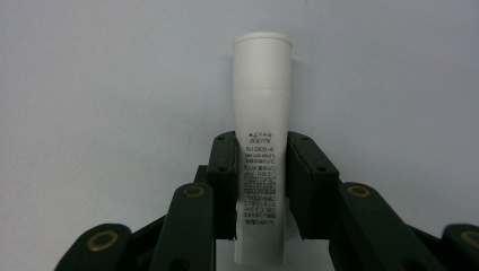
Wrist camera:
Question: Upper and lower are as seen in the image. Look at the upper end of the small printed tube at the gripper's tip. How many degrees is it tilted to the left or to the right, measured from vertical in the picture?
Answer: Right by 1°.

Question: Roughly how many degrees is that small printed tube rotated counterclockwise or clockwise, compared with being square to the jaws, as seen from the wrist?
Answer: 0°.

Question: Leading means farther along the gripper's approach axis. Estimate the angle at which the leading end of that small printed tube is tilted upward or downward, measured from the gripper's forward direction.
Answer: Up by 74°.

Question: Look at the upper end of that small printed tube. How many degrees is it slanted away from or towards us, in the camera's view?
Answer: Towards by 6°.

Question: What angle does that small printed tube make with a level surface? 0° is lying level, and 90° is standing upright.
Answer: 3°.

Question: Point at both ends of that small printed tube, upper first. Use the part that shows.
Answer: (262, 32) and (259, 265)

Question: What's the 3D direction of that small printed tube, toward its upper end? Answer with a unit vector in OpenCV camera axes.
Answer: [0.01, -1.00, -0.04]

